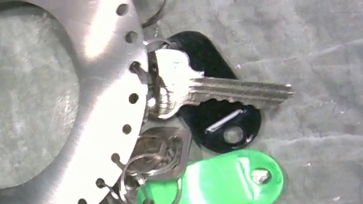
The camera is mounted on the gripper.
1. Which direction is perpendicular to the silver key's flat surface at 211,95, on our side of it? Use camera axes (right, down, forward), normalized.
x=-0.14, y=0.02, z=-0.99
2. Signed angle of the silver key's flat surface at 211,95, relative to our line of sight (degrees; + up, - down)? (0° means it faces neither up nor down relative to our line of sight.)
-1
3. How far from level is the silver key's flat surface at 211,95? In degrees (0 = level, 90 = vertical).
10 degrees
